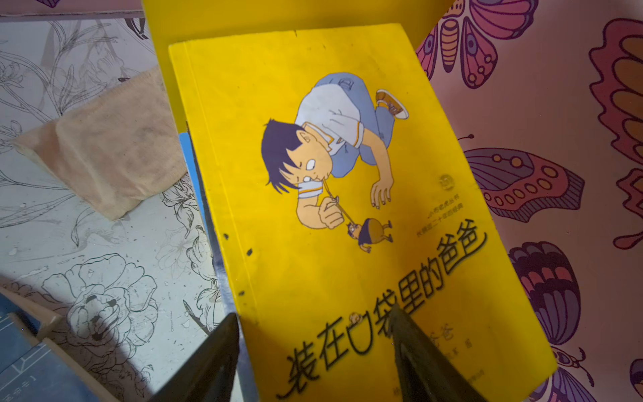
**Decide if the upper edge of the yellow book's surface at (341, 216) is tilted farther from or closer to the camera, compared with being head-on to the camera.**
Farther.

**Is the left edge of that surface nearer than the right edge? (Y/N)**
Y

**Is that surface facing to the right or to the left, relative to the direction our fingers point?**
Right.

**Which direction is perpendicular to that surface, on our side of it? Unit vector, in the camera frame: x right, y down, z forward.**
x=0.27, y=-0.22, z=-0.94

